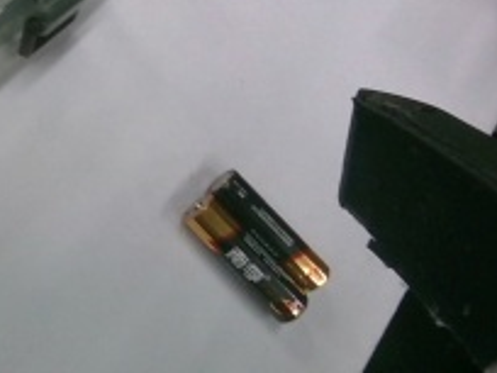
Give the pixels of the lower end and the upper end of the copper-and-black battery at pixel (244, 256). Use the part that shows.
(301, 313) and (194, 204)
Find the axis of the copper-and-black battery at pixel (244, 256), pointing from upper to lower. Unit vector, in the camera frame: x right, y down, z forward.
x=0.67, y=0.70, z=0.26
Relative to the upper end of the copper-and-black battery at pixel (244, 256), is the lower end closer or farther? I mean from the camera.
farther
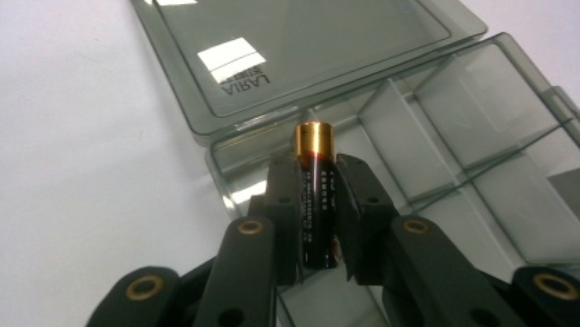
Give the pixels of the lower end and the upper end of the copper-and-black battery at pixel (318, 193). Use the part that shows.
(319, 268) and (316, 122)
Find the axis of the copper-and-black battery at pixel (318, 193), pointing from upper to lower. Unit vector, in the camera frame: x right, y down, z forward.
x=0.01, y=0.98, z=-0.20
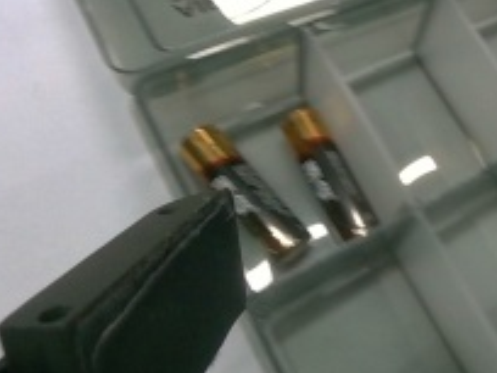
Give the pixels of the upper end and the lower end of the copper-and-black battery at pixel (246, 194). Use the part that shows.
(190, 132) and (300, 253)
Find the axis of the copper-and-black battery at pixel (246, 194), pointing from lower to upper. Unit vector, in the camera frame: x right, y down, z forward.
x=-0.64, y=-0.75, z=0.16
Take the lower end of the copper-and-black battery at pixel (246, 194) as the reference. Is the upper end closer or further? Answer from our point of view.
further
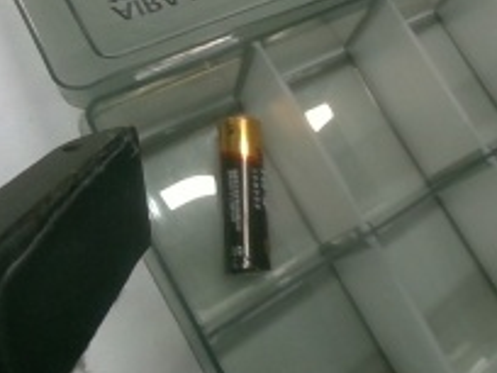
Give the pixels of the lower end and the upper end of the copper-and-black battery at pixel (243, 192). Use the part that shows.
(248, 272) and (239, 115)
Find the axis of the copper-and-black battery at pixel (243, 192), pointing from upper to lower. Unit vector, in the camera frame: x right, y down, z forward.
x=0.07, y=0.99, z=-0.14
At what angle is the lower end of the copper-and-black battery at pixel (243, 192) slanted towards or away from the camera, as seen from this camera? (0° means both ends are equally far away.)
8° towards the camera
